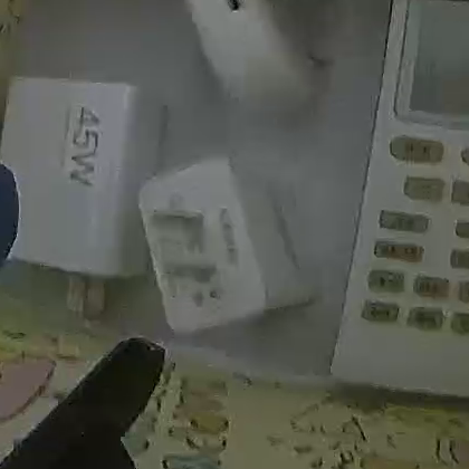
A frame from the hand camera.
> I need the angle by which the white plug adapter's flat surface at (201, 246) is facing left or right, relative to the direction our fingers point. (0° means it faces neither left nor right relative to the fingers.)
Left by 21 degrees
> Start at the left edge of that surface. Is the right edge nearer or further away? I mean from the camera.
Nearer
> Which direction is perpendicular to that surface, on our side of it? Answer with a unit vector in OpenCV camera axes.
[-0.33, -0.01, -0.94]
